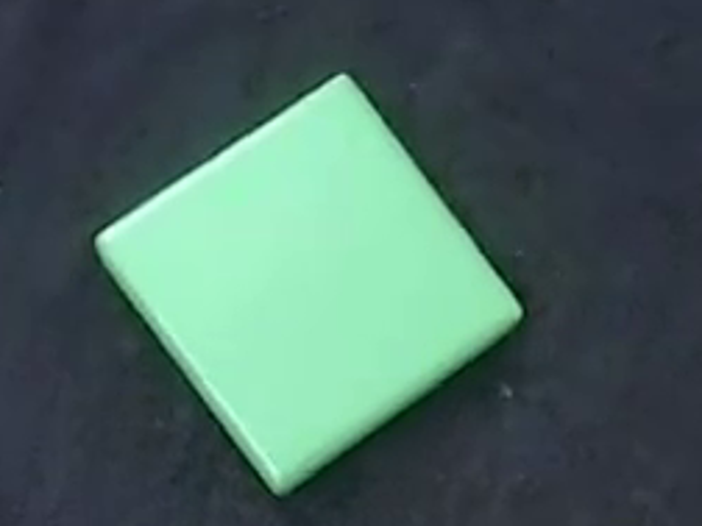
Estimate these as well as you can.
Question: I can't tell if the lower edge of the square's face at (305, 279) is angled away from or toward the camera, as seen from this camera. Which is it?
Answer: Toward the camera

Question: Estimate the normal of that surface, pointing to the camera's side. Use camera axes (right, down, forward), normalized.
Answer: [0.07, -0.27, -0.96]

